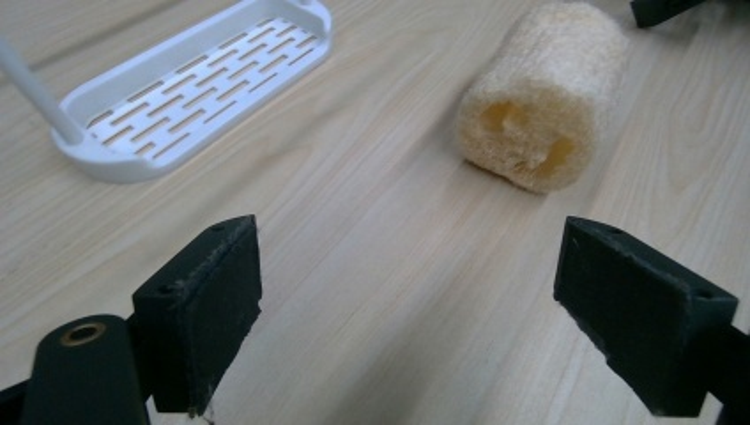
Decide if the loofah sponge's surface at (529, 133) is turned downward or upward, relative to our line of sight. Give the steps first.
Normal (right, down, forward): (-0.43, 0.76, -0.49)
Result: downward
